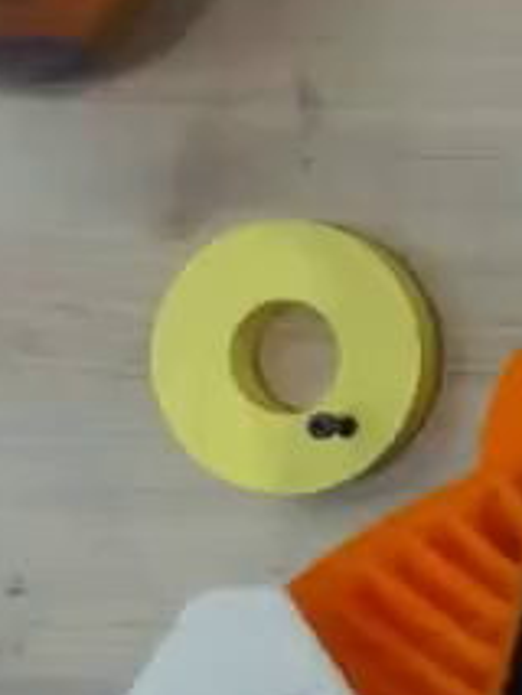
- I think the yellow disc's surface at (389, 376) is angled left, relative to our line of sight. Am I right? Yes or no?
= Yes
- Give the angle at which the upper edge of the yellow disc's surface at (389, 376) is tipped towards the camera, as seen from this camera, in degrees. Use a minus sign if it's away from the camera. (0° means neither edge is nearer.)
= 1
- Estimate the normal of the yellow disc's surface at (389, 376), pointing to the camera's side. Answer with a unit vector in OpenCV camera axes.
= [-0.48, 0.00, -0.87]
